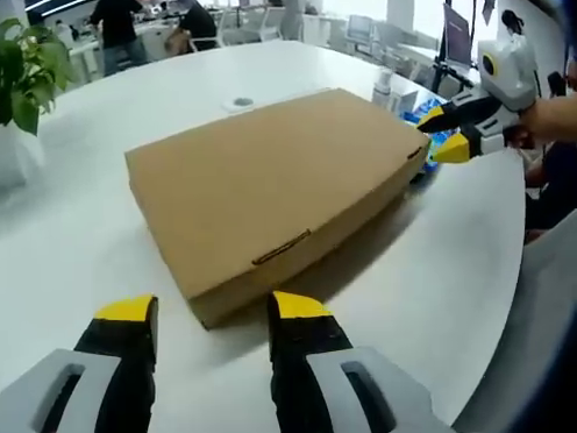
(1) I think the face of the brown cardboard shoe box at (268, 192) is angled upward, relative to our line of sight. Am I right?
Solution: Yes
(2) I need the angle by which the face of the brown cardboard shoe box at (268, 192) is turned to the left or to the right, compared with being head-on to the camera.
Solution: To the right by 6°
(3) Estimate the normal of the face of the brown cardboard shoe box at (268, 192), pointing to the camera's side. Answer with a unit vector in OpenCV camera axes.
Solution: (0.14, -0.63, -0.76)
